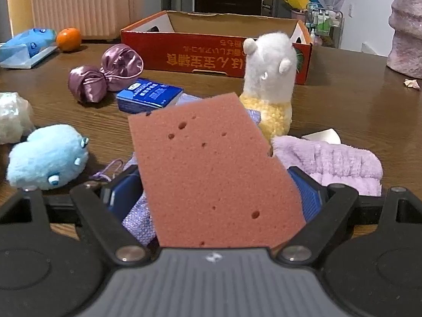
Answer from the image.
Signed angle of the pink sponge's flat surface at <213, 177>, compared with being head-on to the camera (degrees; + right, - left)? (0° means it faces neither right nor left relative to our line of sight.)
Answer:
2
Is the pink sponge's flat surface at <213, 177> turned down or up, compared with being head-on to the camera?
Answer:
Up.
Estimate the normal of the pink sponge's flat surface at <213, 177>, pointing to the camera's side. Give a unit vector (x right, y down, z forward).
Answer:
(0.03, -0.59, -0.81)
